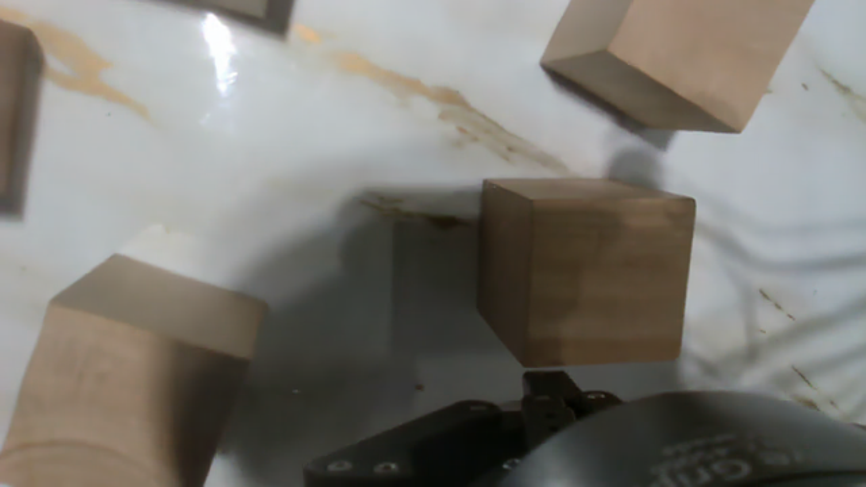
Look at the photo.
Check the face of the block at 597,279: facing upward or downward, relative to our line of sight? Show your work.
Normal (right, down, forward): x=0.19, y=0.20, z=-0.96
Result: Downward.
